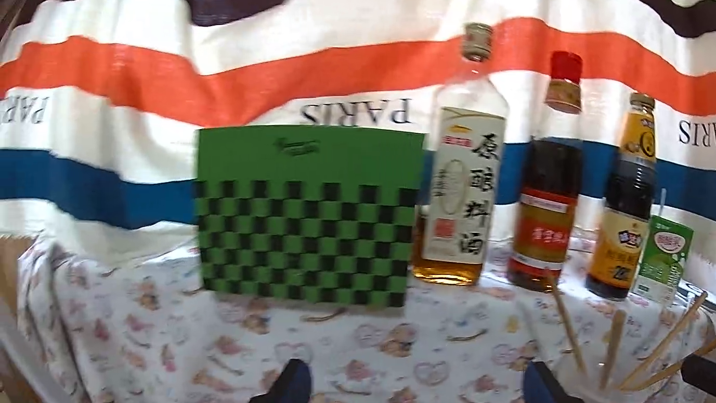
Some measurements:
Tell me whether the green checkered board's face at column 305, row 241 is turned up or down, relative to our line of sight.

Down.

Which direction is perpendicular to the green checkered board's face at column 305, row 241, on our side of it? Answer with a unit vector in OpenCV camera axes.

(-0.07, 0.17, -0.98)

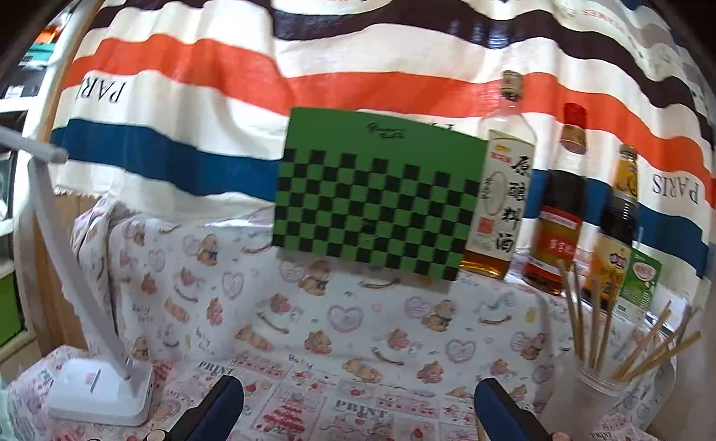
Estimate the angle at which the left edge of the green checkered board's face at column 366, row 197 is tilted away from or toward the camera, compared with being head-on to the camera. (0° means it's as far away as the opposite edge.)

Away from the camera by 4 deg.

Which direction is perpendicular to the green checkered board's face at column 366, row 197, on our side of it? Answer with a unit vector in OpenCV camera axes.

(-0.11, 0.13, -0.99)

